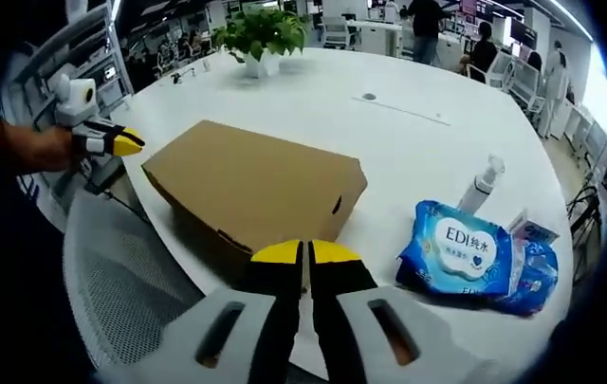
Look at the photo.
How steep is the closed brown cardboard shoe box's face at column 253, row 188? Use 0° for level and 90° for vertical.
2°
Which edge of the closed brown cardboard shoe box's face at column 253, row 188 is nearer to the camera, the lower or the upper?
Lower
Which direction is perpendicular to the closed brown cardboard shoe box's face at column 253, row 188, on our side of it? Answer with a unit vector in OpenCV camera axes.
x=-0.07, y=-0.63, z=-0.77
